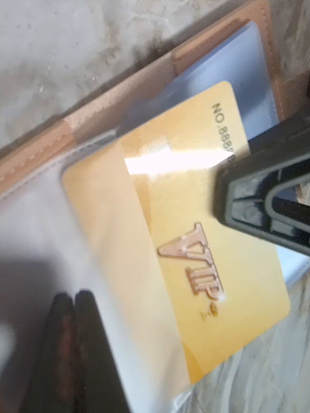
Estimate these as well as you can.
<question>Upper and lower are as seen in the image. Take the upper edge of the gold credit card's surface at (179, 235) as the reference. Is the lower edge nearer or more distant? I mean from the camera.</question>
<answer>More distant</answer>
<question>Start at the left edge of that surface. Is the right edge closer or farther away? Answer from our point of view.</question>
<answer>Farther away</answer>
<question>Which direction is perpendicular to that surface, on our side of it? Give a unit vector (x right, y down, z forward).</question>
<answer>x=0.49, y=0.33, z=-0.81</answer>
